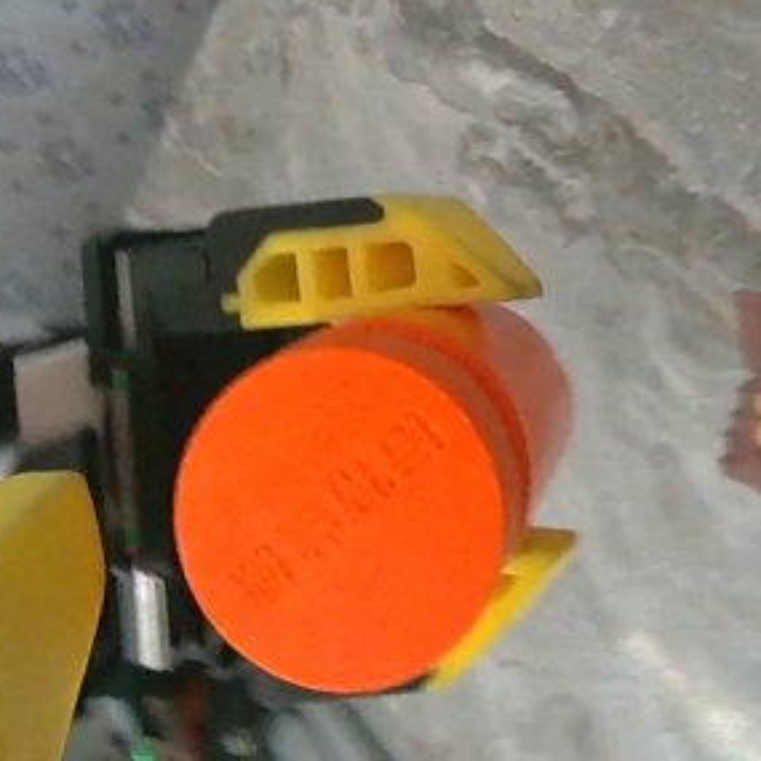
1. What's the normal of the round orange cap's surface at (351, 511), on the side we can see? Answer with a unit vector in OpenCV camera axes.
(-0.21, 0.12, -0.97)
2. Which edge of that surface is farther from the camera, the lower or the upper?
Lower.
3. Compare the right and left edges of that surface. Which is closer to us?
Right.
